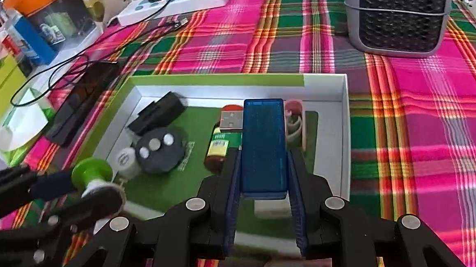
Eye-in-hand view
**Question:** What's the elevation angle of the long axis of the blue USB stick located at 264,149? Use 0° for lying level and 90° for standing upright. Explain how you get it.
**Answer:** Ends: upper 265,99; lower 263,199
Axis, lower to upper (right, down, forward): [0.06, -0.93, 0.38]
Up: [-0.24, -0.57, -0.78]
Result: 13°

